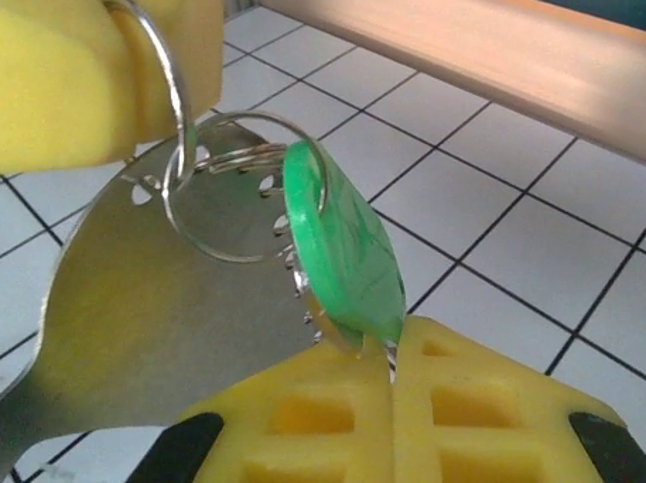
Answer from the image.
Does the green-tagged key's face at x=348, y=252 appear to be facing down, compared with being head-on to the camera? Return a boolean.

false

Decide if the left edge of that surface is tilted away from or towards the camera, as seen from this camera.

towards the camera

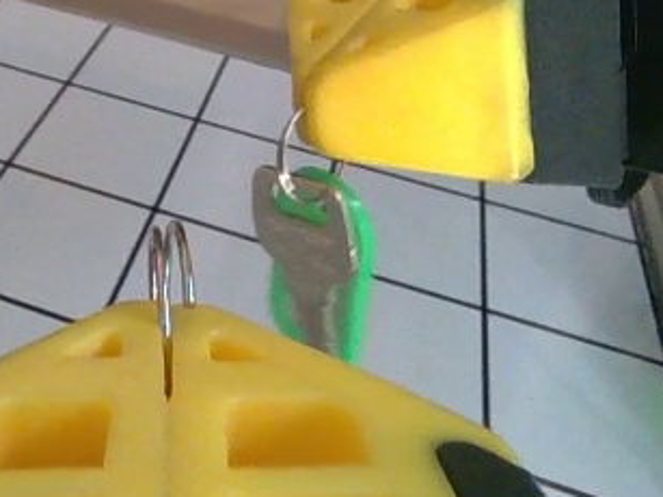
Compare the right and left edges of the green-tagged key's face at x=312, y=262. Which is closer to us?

the right edge

